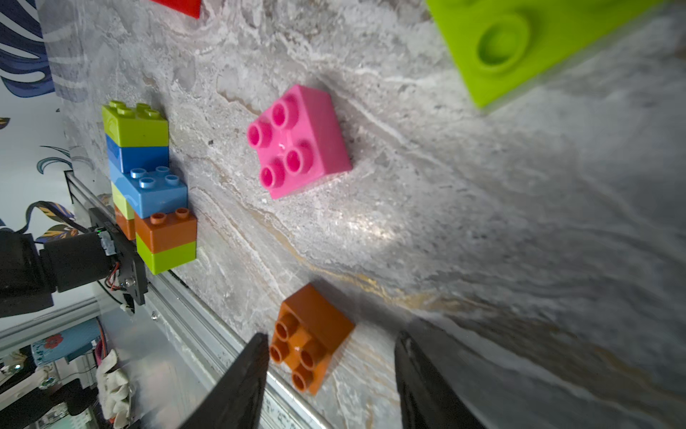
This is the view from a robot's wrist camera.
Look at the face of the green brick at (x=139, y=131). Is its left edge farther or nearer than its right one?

Nearer

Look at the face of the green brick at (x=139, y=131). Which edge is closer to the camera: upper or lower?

Upper

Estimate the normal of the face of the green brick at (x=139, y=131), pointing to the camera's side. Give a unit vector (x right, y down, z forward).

x=0.78, y=0.46, z=-0.43

